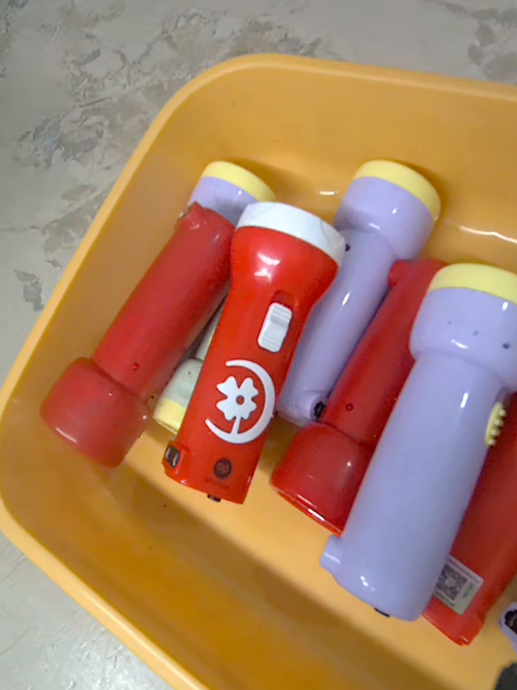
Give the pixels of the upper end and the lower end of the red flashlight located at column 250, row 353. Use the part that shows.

column 295, row 208 and column 206, row 495

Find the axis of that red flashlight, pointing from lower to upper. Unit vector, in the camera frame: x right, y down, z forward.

x=0.32, y=-0.95, z=0.04

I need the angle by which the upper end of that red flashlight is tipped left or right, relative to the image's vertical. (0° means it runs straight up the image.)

17° right

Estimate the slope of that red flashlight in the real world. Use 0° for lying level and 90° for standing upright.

14°

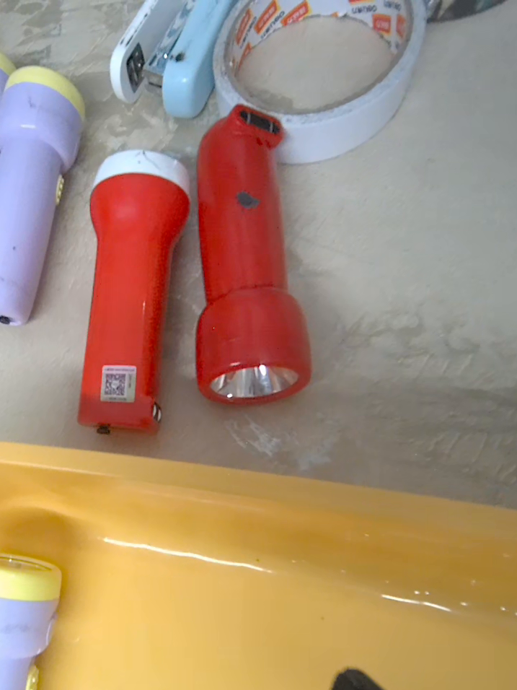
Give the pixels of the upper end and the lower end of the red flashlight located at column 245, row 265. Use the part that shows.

column 232, row 107 and column 257, row 403

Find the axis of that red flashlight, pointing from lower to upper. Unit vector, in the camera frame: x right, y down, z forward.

x=-0.10, y=-0.89, z=0.43

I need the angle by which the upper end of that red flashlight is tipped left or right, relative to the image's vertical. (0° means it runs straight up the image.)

5° left

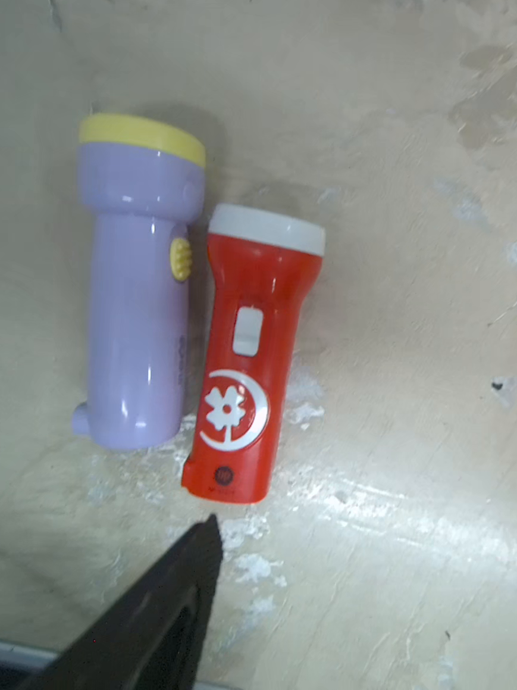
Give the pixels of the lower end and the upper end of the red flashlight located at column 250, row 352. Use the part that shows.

column 230, row 503 and column 268, row 211

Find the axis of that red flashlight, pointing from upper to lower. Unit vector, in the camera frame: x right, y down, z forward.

x=-0.12, y=0.97, z=0.22

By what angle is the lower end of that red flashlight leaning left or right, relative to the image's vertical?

7° left

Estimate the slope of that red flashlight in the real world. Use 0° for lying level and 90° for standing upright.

8°

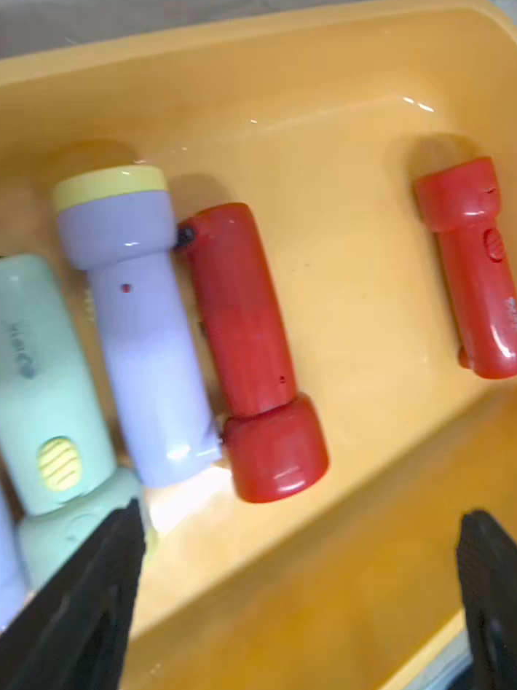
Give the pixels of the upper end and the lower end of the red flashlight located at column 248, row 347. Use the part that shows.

column 213, row 207 and column 284, row 498

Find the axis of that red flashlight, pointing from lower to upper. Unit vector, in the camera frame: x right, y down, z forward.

x=-0.26, y=-0.96, z=-0.06

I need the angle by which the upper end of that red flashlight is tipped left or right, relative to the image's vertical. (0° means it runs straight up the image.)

14° left

